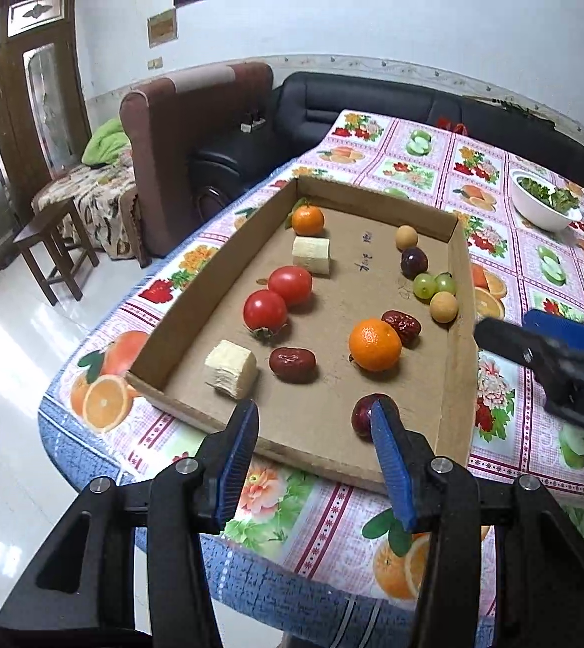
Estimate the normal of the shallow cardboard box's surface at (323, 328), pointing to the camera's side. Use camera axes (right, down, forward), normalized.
x=0.00, y=-0.64, z=-0.77
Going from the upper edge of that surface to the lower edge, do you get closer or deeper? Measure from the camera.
Closer.
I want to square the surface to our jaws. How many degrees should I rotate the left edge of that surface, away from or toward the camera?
Turn it 2° away from the camera.
